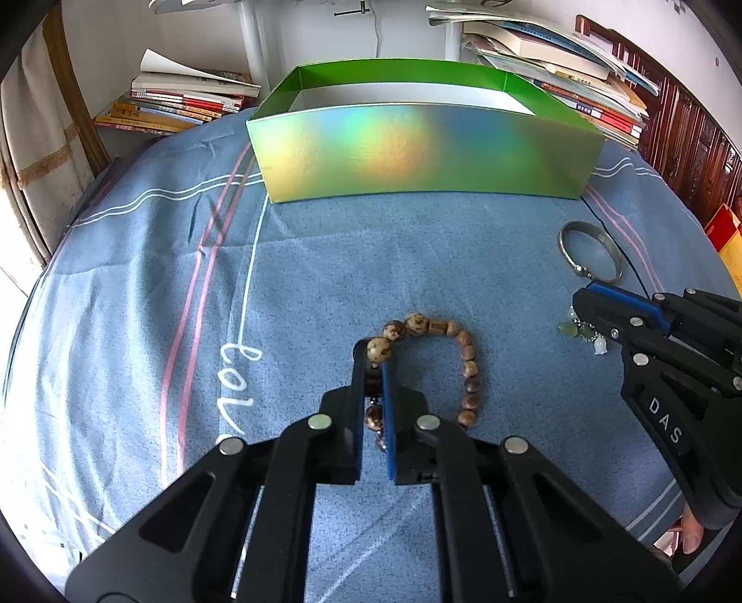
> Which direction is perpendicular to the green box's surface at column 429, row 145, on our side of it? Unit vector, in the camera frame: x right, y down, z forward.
[0.06, 0.86, -0.51]
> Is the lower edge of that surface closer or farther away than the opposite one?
Farther away.
